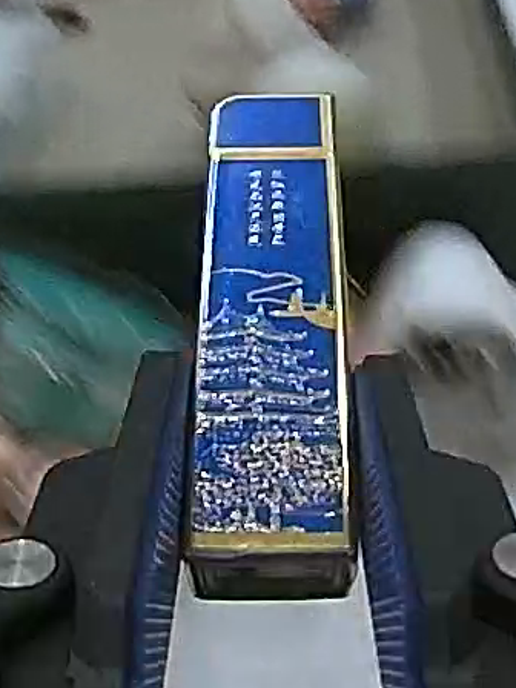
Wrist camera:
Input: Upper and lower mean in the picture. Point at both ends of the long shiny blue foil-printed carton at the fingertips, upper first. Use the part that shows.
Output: 279,93 and 262,598
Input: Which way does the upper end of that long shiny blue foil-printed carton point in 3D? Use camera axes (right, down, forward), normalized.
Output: [0.04, -0.86, 0.51]
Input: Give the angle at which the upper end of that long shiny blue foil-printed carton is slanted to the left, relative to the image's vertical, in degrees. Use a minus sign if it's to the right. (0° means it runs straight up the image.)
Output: -2
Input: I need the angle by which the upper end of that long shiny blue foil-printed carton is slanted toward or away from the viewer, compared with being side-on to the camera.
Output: away by 33 degrees
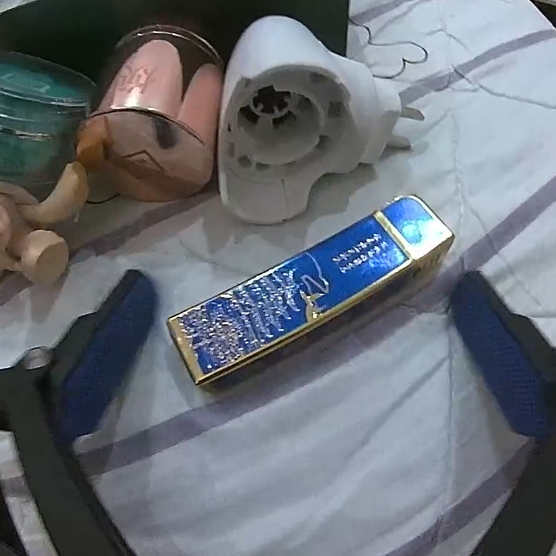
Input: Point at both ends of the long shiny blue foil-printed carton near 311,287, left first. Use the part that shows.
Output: 179,352 and 440,212
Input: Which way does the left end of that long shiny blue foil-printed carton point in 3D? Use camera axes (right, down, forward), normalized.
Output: [-0.88, 0.46, -0.12]
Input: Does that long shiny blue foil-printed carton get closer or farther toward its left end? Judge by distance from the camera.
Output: closer
